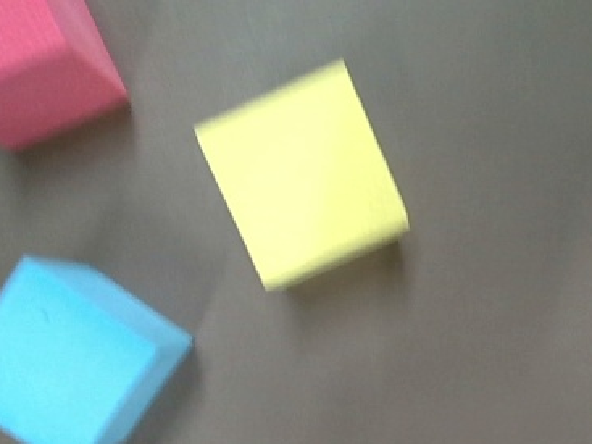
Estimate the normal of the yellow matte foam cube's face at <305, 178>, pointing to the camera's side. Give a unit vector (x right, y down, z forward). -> (-0.11, -0.08, -0.99)
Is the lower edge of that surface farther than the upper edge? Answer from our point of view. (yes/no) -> no
